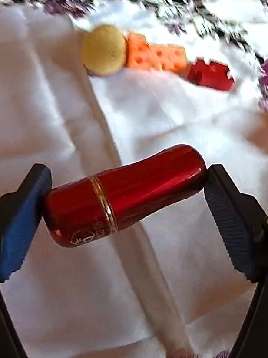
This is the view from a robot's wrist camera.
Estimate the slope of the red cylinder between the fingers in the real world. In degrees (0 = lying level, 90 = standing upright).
2 degrees
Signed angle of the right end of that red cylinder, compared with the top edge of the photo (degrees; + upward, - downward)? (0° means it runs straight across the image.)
23
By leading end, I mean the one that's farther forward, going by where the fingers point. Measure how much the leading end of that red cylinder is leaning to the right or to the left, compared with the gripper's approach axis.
To the right by 64 degrees
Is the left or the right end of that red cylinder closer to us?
The left end
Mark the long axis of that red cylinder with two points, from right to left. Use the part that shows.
(203, 160) and (46, 225)
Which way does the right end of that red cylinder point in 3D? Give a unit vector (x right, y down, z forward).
x=0.88, y=-0.37, z=0.31
